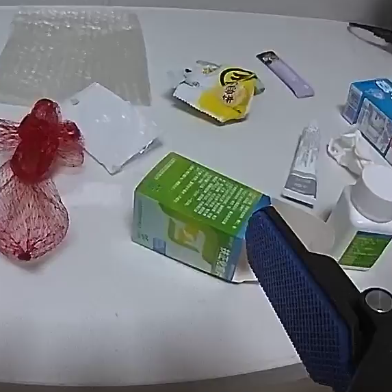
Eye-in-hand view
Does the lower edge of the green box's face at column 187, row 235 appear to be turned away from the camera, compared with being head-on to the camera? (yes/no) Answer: Yes.
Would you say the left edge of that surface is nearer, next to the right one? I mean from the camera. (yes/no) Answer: No.
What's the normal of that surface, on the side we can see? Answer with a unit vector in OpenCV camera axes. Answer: [-0.38, 0.62, -0.69]
